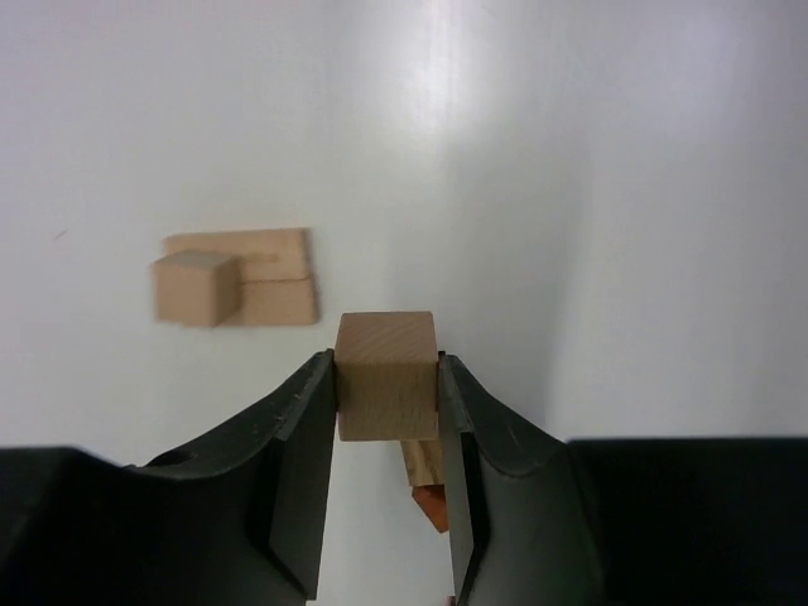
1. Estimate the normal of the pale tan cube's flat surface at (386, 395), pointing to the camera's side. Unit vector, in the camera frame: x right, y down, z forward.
(-0.02, 0.44, -0.90)
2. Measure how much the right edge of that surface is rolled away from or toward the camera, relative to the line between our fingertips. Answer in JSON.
{"direction": "toward", "degrees": 1}
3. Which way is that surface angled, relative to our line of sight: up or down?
Down.
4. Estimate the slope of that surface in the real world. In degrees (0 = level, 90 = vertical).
11 degrees.
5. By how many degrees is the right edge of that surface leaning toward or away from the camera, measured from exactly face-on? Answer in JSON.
{"direction": "toward", "degrees": 3}
